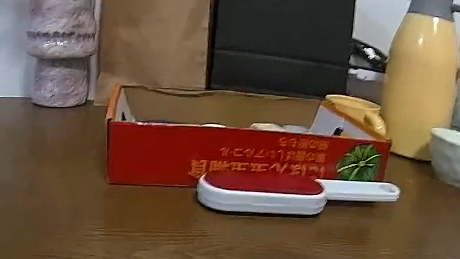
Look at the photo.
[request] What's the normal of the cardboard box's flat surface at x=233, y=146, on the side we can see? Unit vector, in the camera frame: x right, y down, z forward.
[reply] [0.19, 0.32, -0.93]
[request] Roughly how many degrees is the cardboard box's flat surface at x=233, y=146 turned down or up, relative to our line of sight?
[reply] down by 22 degrees
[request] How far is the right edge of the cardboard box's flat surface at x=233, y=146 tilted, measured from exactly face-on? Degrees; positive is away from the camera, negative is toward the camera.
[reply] 12
